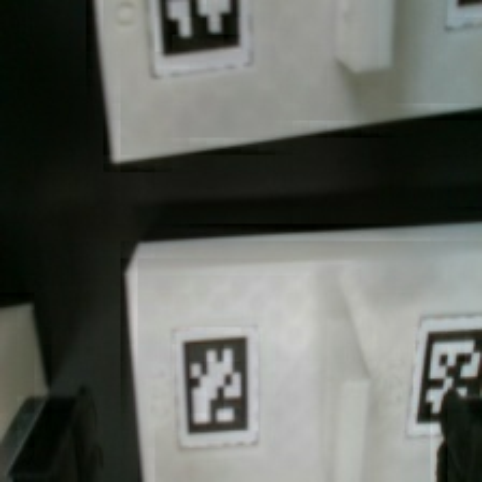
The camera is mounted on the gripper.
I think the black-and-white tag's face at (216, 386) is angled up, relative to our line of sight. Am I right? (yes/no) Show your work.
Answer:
Normal (right, down, forward): (0.00, 0.37, -0.93)
Result: no
